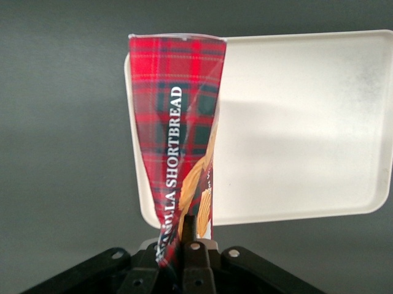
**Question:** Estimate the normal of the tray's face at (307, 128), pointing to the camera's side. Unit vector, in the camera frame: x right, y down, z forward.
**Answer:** x=0.03, y=0.19, z=-0.98

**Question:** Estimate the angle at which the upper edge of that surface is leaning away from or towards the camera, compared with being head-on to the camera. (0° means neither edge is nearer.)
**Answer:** towards the camera by 8°

